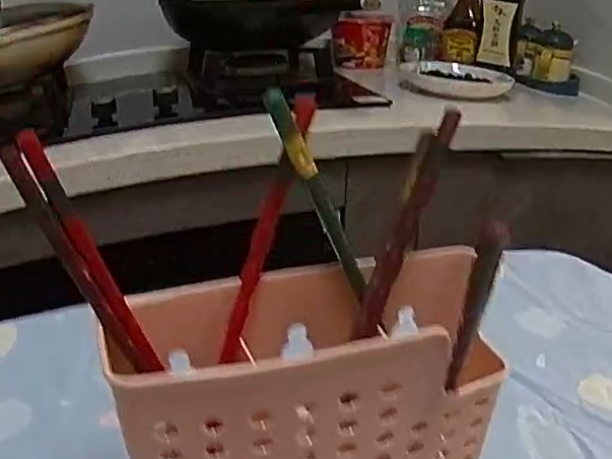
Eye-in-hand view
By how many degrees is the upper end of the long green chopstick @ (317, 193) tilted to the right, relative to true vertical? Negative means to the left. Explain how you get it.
Ends: upper (269, 88); lower (365, 299)
Axis, lower to upper (right, down, forward): [-0.38, -0.79, -0.48]
Up: [0.02, -0.91, -0.42]
Result: -23
